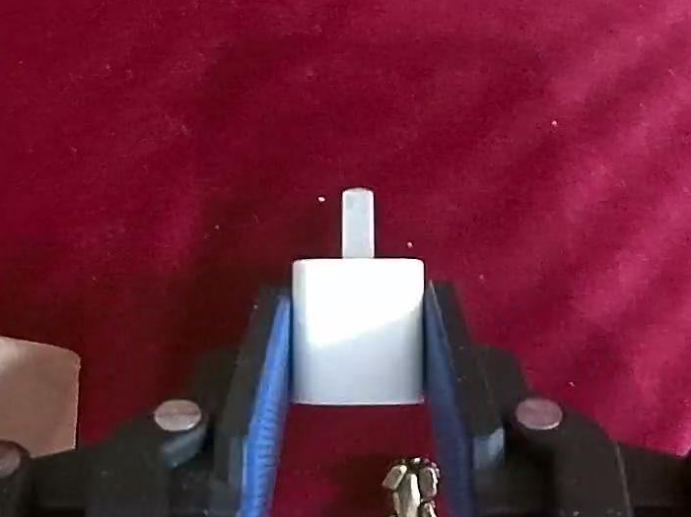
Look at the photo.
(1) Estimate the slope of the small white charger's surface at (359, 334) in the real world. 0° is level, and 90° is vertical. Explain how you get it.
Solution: Normal (right, down, forward): x=-0.02, y=-0.03, z=-1.00
Up: x=-0.06, y=-0.16, z=-0.99
Result: 8 degrees
